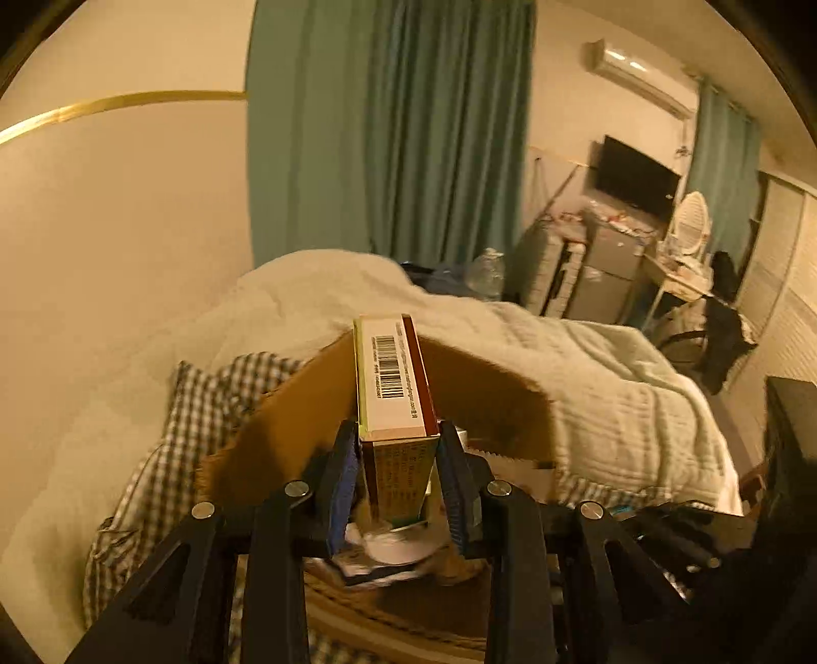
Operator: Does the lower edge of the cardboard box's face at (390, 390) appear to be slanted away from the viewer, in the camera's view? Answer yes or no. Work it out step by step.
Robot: Normal (right, down, forward): (0.04, -0.72, -0.70)
Result: no
